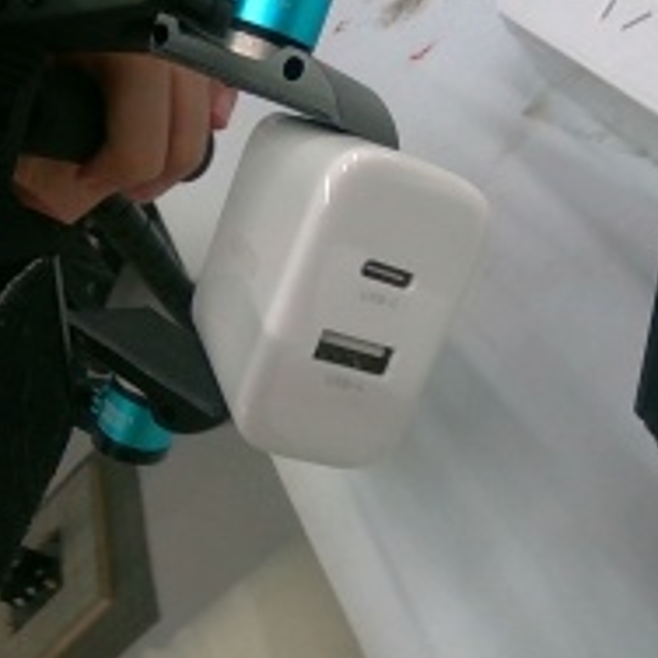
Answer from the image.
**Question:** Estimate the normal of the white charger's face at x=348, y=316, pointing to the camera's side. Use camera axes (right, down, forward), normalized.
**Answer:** [0.17, 0.32, -0.93]

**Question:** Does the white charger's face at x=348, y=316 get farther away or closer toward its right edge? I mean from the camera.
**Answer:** farther away

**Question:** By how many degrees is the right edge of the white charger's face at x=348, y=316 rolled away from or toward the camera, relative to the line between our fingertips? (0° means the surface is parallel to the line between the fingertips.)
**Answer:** 7° away from the camera

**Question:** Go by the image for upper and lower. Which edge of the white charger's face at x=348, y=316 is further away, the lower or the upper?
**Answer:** the lower edge

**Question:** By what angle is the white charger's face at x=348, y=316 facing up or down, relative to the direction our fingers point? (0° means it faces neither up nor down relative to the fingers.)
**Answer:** 2° down

